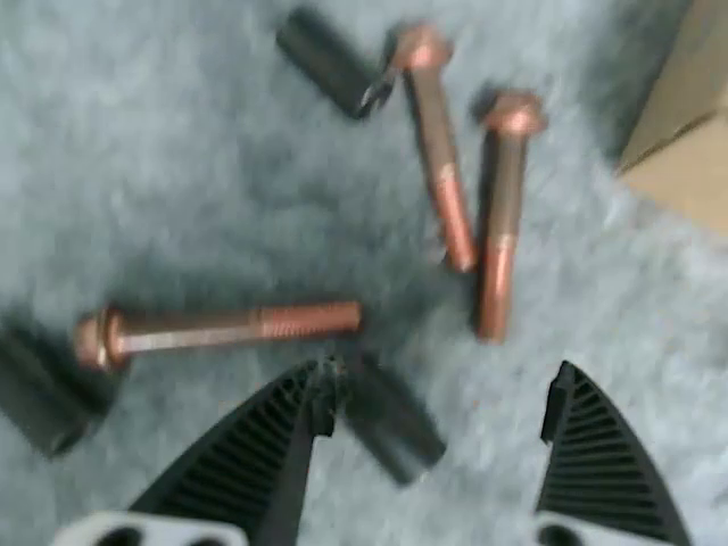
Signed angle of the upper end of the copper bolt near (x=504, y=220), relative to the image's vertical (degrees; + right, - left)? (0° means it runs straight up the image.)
7
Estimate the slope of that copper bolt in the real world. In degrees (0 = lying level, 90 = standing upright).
4°
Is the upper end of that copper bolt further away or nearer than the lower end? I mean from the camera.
further away
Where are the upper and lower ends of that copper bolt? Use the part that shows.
(x=520, y=90) and (x=489, y=341)
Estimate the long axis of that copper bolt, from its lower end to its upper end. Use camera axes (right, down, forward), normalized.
(0.14, -0.98, 0.10)
